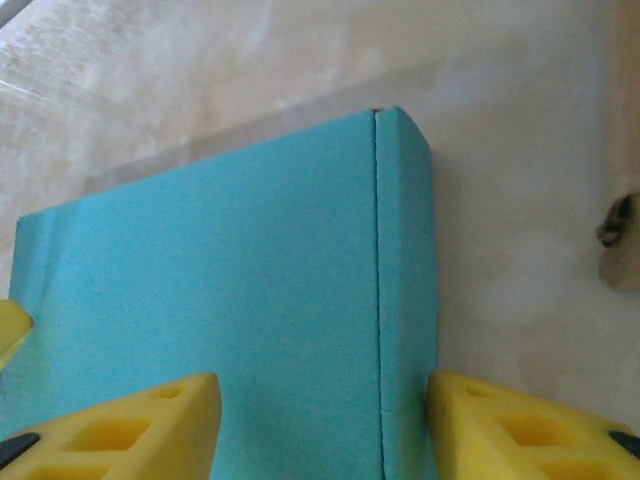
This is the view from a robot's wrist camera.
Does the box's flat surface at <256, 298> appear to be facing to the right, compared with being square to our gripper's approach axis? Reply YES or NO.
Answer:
NO
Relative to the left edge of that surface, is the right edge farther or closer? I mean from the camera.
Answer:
closer
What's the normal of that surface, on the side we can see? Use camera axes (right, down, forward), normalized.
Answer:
(-0.52, -0.12, -0.85)
